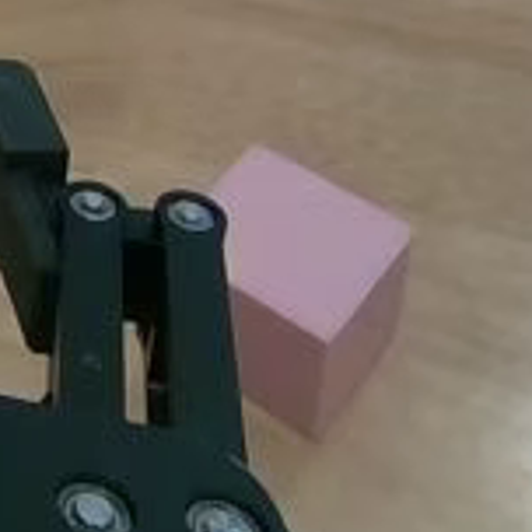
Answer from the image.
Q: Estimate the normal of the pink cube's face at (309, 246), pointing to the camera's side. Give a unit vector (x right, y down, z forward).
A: [0.11, -0.58, -0.80]
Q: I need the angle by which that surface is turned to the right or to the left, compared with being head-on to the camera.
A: 9 deg to the right
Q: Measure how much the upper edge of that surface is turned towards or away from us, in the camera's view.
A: 37 deg away from us
